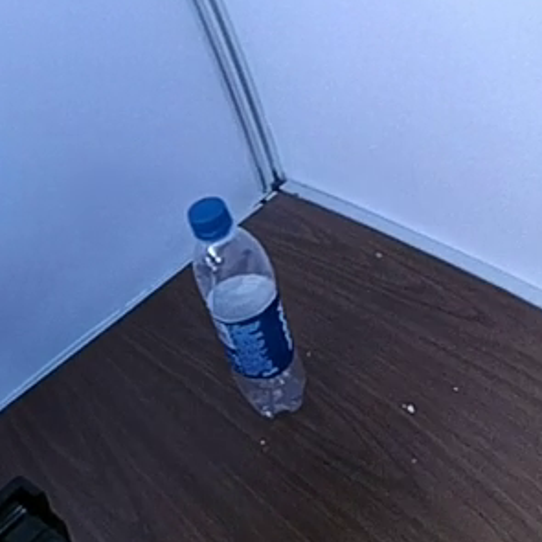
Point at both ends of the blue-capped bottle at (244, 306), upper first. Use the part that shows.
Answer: (202, 199) and (283, 414)
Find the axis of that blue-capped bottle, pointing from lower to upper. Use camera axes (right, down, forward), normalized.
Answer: [-0.26, -0.76, -0.59]
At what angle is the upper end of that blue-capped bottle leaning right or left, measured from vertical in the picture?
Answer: 21° left
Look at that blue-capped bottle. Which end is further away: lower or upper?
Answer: Lower
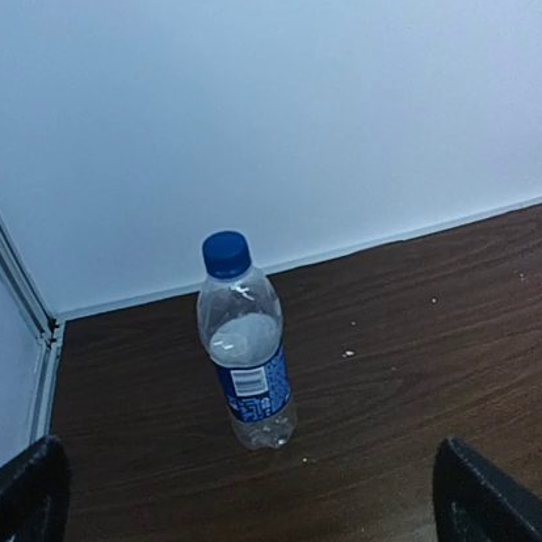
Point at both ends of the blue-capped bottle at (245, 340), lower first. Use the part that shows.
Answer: (270, 449) and (221, 232)
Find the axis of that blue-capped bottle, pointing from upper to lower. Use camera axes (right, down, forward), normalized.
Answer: [0.13, 0.83, 0.55]
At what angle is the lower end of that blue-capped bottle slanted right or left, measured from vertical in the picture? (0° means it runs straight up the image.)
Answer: 13° right
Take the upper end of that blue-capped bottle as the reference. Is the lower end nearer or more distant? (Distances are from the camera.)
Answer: More distant
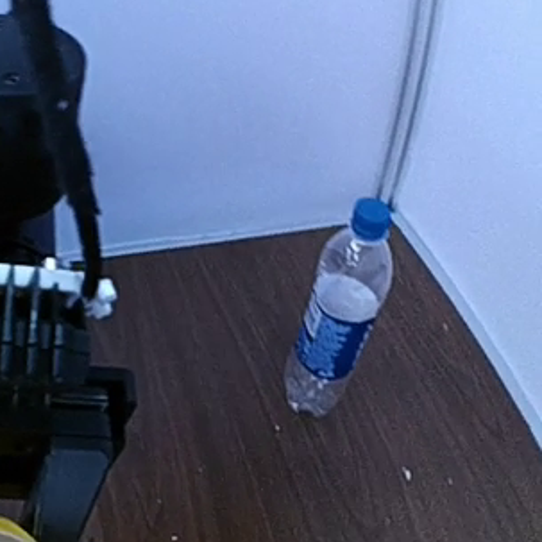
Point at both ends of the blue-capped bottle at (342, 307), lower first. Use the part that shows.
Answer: (302, 414) and (375, 198)
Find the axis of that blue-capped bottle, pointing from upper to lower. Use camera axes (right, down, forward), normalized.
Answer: [-0.18, 0.77, 0.61]
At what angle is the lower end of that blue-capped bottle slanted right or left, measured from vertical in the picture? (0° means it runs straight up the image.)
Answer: 19° left
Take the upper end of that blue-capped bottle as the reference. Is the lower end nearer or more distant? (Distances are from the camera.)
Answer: More distant
